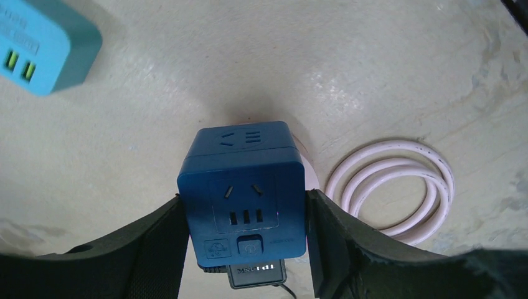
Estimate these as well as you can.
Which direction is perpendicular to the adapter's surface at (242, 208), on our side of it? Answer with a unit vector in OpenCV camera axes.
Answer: [0.05, 0.36, -0.93]
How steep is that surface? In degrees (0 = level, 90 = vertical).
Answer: 7 degrees
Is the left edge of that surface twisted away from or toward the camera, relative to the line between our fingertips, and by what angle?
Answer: toward the camera by 3 degrees
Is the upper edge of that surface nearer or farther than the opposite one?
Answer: nearer
